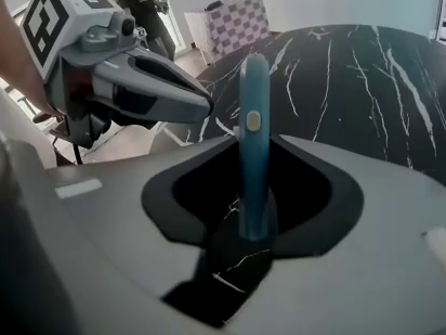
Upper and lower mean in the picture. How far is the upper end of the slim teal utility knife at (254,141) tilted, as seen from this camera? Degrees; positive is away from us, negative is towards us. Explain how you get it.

Ends: upper (254,54); lower (254,240)
Axis, lower to upper (right, down, forward): x=-0.02, y=-0.90, z=-0.43
Result: -23

